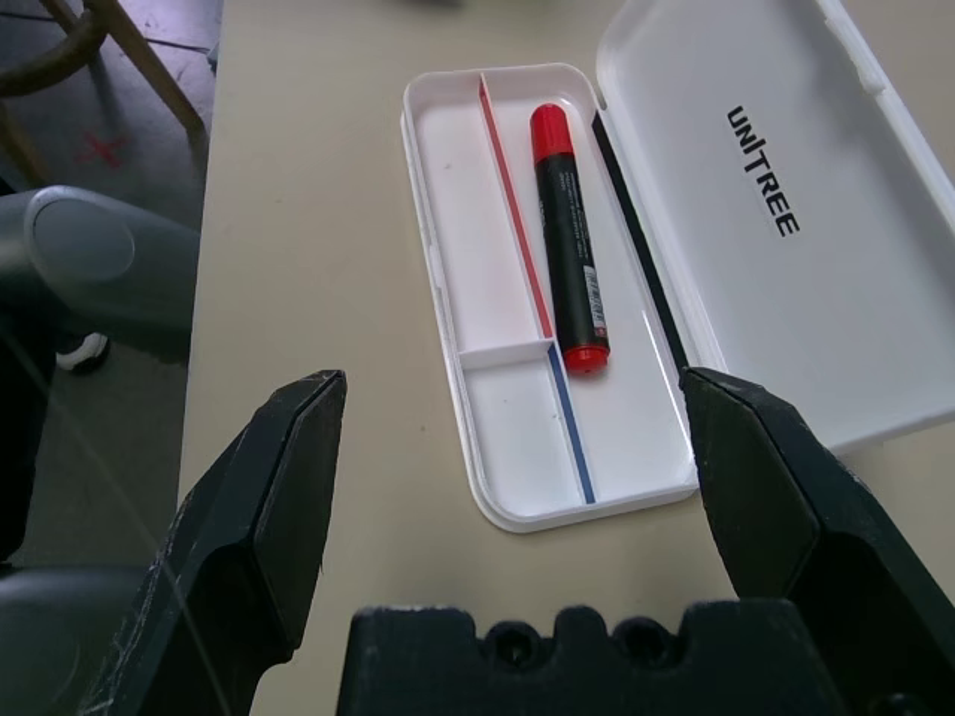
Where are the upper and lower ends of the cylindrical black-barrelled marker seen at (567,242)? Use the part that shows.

(545,104) and (588,372)

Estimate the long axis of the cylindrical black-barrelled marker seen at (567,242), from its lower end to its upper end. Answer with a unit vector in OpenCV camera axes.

(-0.08, -0.93, 0.37)

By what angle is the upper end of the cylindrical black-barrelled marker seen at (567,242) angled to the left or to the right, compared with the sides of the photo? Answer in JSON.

{"direction": "left", "degrees": 9}

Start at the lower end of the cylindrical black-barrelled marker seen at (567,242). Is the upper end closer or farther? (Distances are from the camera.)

farther

